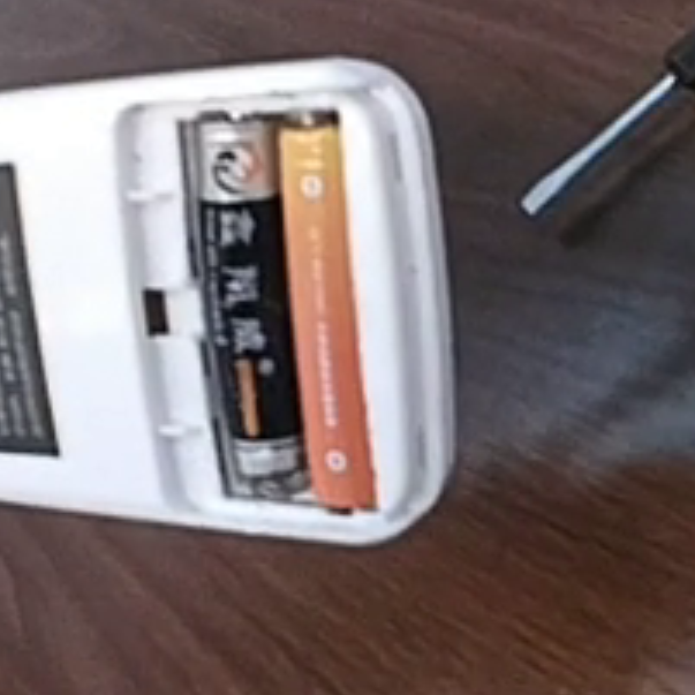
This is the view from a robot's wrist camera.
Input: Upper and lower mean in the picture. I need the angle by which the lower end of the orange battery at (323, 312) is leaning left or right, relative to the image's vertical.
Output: 6° right
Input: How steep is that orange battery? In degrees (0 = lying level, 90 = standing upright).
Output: 38°
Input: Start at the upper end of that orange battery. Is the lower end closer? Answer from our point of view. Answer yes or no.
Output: no
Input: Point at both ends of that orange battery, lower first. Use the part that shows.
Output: (349, 511) and (307, 112)
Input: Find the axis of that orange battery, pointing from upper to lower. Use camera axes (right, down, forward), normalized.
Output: [0.11, 0.98, 0.19]
